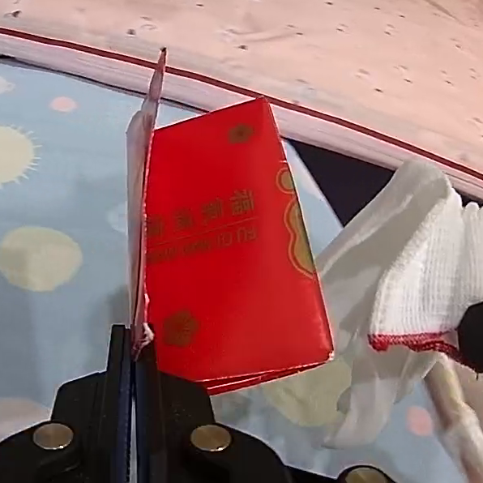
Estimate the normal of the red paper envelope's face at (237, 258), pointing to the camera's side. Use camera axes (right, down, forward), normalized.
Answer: x=-0.17, y=-0.41, z=-0.89
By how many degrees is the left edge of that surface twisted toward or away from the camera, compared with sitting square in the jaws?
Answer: 22 degrees away.
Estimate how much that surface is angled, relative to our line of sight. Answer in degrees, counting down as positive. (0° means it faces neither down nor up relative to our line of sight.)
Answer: -23
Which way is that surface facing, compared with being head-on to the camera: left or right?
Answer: Left.
